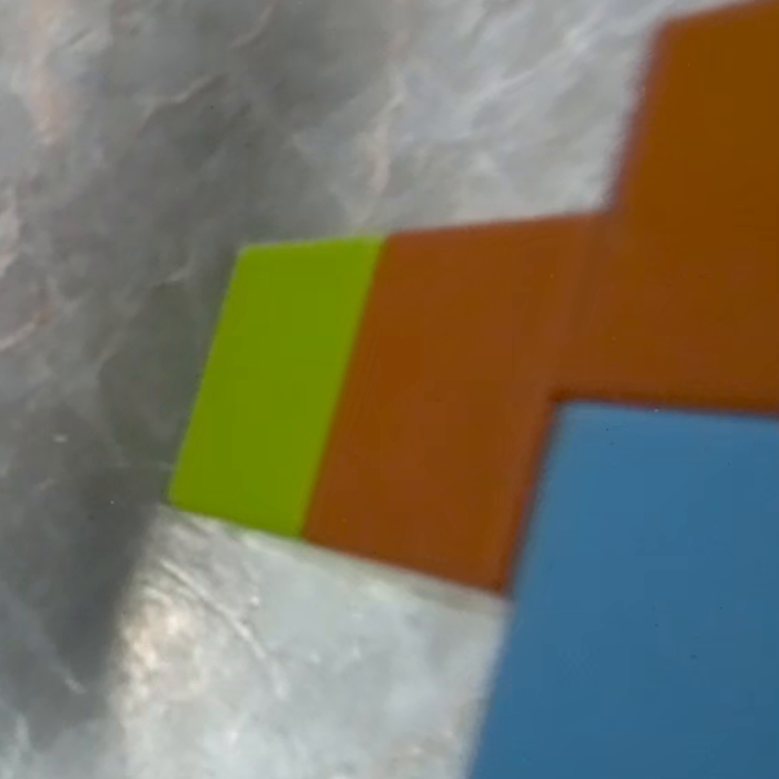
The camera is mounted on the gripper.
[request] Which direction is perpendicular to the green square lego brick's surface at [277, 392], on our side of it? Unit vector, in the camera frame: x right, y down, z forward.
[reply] [-0.67, -0.27, -0.70]
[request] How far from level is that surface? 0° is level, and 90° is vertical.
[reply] 89°
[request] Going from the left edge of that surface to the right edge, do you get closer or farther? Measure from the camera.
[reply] closer
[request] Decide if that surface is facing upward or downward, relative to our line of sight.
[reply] up
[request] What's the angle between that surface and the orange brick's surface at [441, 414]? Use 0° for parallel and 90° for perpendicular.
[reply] 3°
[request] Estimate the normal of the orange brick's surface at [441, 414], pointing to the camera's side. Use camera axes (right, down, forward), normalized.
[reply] [-0.64, -0.24, -0.73]
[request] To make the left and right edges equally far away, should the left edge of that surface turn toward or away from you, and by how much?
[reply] turn it toward me by 39°
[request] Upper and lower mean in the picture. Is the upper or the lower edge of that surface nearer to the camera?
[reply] lower
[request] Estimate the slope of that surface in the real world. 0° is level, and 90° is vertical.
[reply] 89°
